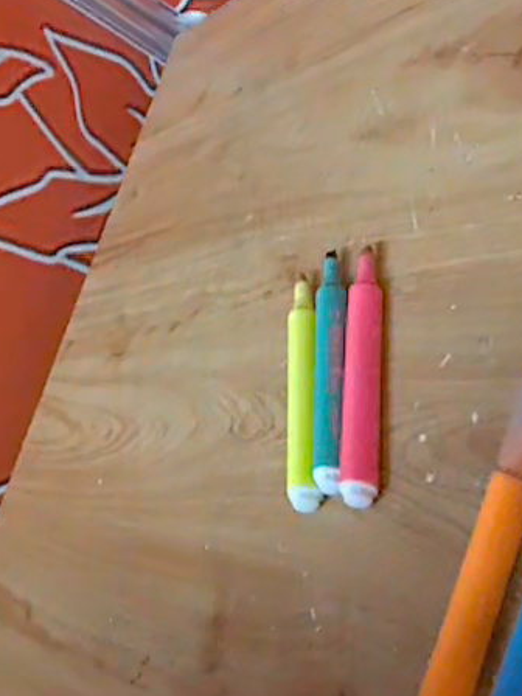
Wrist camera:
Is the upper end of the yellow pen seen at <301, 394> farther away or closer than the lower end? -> Farther away.
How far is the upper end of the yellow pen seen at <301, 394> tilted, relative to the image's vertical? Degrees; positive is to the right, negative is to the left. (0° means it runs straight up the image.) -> 0
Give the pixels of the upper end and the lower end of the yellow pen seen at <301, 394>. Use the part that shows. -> <302, 280> and <300, 511>
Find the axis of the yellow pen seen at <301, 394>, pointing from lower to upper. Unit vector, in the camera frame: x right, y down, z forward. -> x=0.04, y=-0.81, z=0.58
